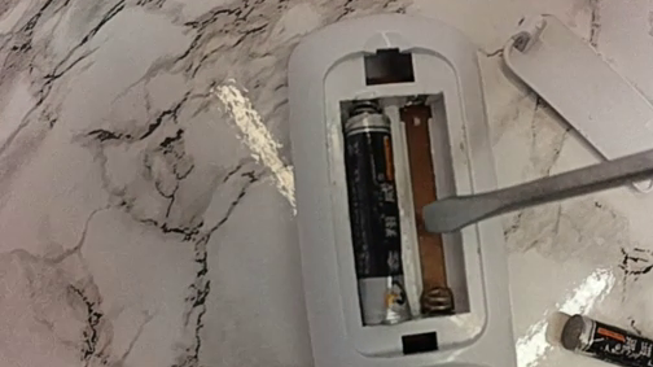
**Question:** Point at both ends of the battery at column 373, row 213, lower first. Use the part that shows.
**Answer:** column 386, row 324 and column 362, row 101

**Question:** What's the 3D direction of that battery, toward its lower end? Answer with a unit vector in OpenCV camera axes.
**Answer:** [0.09, 0.98, -0.17]

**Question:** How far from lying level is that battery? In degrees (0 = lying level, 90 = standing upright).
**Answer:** 1°

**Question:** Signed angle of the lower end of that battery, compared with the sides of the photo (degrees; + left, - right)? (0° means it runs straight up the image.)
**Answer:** -6

